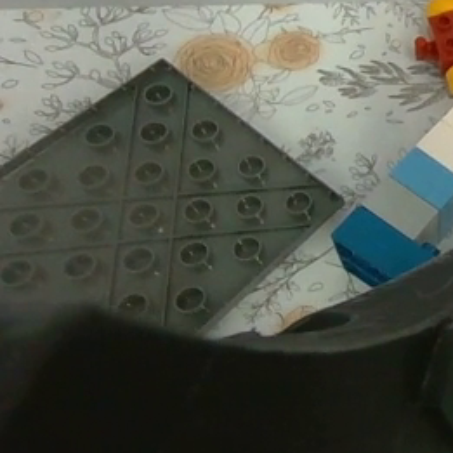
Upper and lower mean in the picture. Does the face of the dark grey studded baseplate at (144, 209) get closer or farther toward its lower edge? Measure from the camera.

closer

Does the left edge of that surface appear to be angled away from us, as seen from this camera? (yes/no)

yes

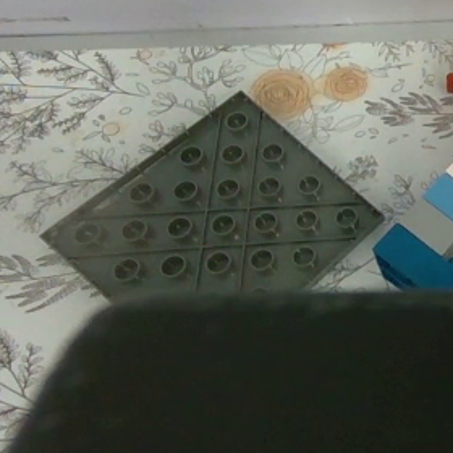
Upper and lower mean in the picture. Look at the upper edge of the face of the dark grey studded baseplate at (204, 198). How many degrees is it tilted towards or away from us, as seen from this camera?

away by 20 degrees

